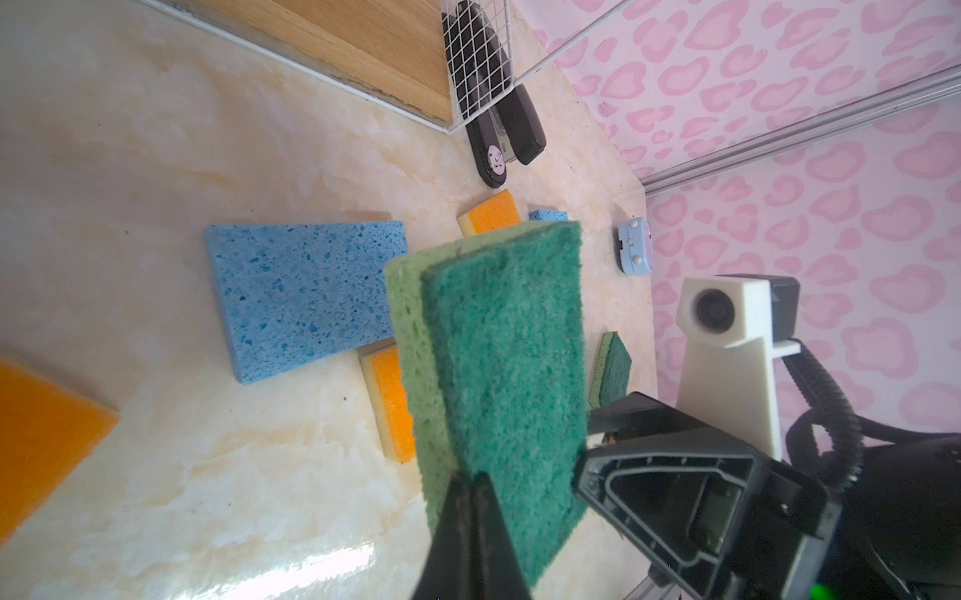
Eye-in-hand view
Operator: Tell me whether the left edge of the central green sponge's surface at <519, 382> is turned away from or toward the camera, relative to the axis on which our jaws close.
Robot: Toward the camera.
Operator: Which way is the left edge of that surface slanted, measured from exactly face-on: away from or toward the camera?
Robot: Toward the camera.
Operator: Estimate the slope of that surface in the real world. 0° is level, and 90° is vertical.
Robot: 12°.
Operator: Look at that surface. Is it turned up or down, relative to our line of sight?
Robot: Down.
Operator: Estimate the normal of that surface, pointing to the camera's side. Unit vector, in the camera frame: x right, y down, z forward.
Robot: x=0.75, y=0.08, z=-0.65
